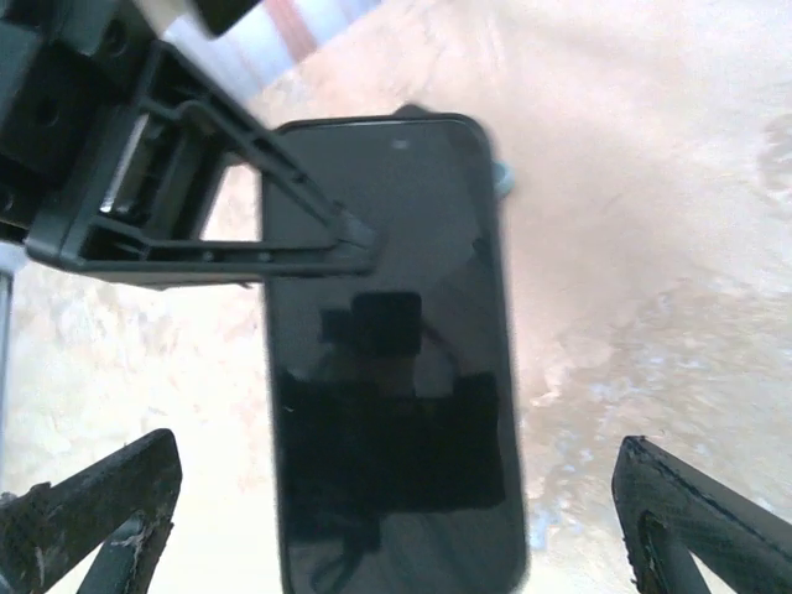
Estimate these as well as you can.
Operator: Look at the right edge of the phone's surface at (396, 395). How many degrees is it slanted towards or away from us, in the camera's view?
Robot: 0 degrees.
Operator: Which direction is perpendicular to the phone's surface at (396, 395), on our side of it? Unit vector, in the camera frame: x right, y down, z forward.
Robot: (-0.01, -0.07, -1.00)
